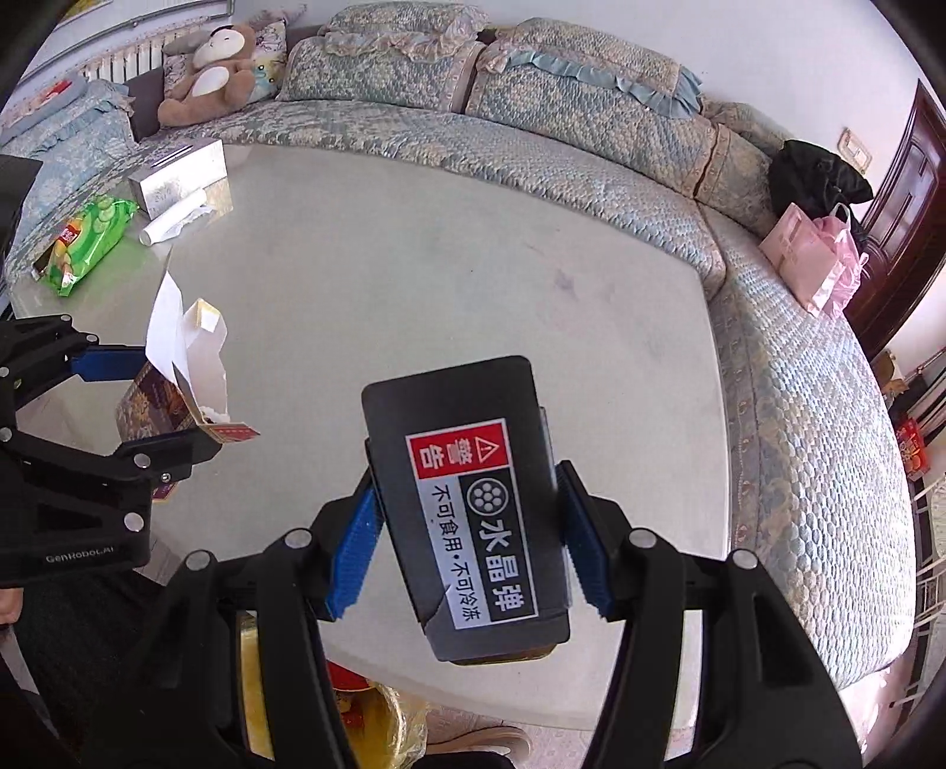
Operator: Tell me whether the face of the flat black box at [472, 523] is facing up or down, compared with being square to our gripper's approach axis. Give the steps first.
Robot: Normal (right, down, forward): (-0.02, -0.09, -1.00)
Fingers: (0.00, -0.27, 0.96)
Result: Up
